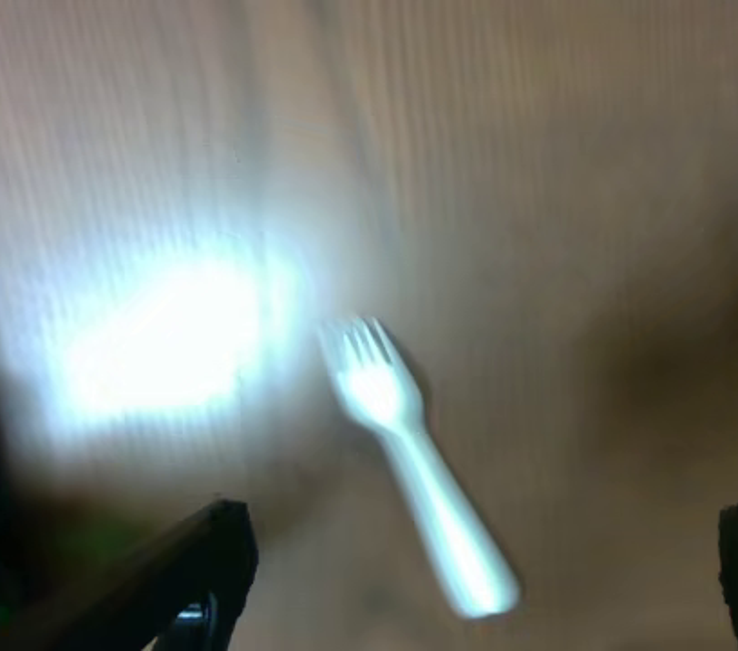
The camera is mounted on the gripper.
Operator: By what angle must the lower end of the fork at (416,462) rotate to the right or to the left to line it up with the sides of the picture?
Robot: turn it 27 deg left
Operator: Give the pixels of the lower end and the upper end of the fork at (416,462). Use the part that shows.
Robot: (495,618) and (344,317)
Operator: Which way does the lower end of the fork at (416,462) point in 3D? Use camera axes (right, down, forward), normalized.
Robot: [0.44, 0.90, 0.05]
